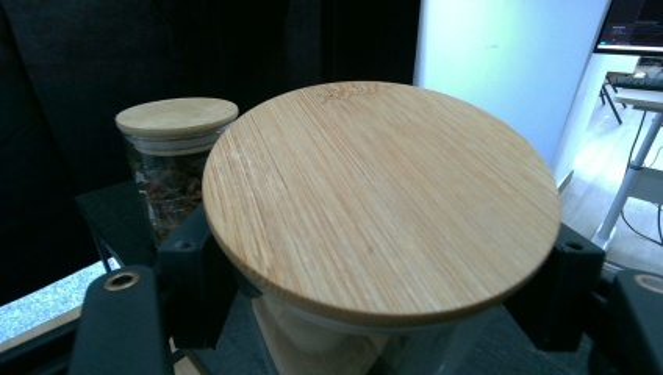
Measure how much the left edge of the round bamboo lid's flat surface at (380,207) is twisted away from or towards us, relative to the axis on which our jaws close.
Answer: 0°.
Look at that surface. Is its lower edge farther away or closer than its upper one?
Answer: Closer.
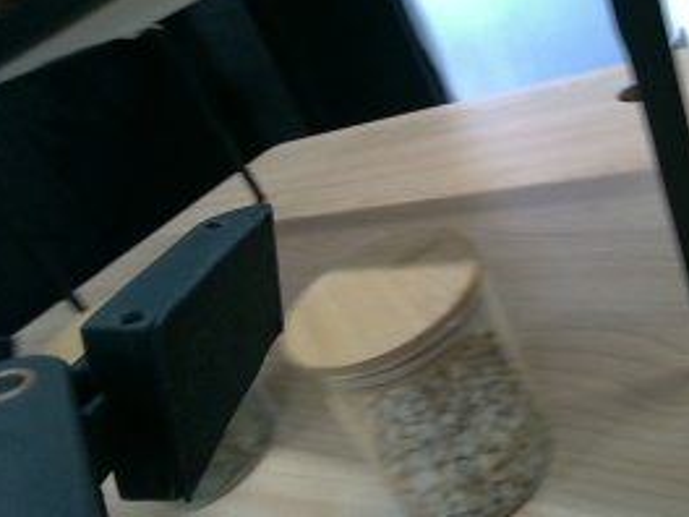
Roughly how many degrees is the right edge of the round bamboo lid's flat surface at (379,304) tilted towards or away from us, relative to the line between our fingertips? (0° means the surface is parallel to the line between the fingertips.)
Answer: 22° towards.
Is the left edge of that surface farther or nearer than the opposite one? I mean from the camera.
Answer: Farther.
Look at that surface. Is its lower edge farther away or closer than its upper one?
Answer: Closer.
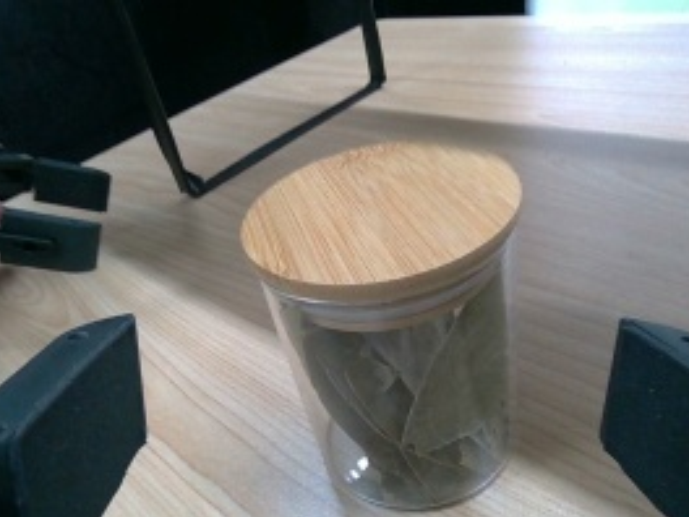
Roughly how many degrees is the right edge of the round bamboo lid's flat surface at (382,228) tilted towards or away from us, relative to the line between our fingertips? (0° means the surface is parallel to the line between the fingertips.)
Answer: 13° towards.
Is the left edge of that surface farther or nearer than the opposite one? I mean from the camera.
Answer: Farther.
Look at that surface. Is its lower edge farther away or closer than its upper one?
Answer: Closer.
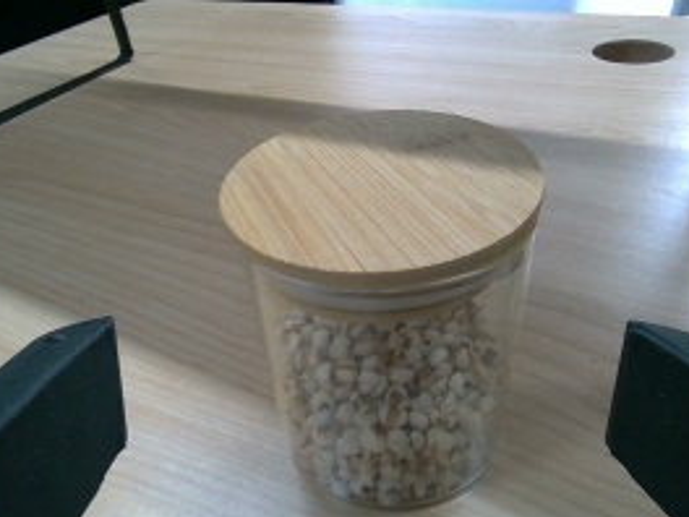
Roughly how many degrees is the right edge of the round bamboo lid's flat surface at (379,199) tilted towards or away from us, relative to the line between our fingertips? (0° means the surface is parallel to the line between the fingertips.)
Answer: 7° towards.
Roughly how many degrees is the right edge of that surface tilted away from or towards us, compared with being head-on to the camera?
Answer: 5° towards.
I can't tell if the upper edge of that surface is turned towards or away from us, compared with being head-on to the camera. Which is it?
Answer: Away.
